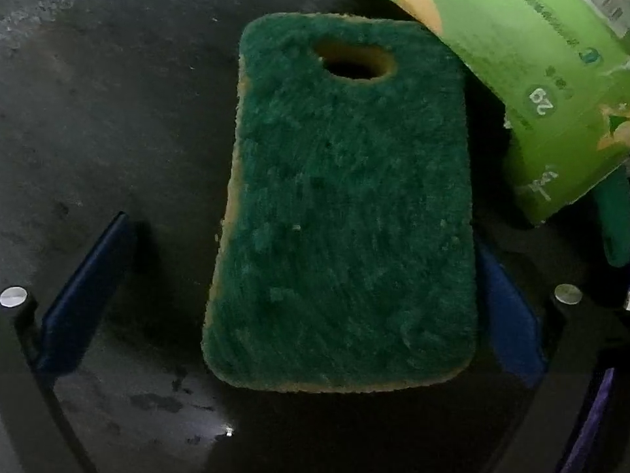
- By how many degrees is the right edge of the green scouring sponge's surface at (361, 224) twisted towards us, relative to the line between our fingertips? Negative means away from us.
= 4
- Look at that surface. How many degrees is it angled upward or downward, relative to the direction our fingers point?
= Up by 43 deg.
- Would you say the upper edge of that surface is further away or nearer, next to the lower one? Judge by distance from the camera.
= Further away.
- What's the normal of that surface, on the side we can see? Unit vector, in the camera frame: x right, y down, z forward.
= [0.01, -0.14, -0.99]
